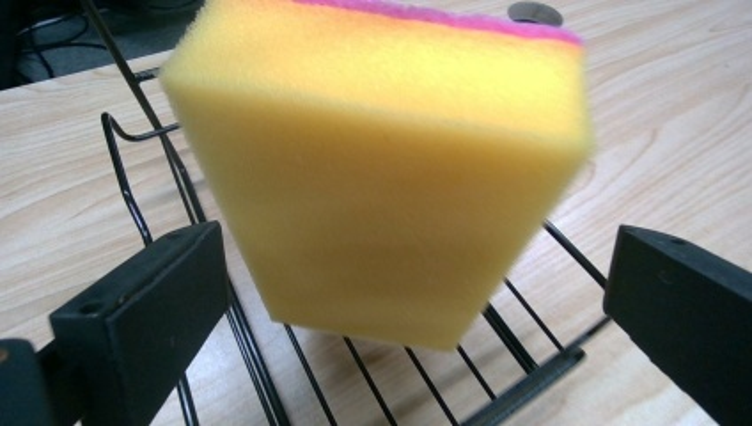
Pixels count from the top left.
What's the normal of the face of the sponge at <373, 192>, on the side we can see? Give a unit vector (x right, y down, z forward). [-0.16, 0.80, -0.58]
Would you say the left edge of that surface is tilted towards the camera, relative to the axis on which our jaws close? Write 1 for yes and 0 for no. 0
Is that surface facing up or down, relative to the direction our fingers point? down
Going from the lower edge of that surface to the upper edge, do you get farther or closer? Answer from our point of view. closer
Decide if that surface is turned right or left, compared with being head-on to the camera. left
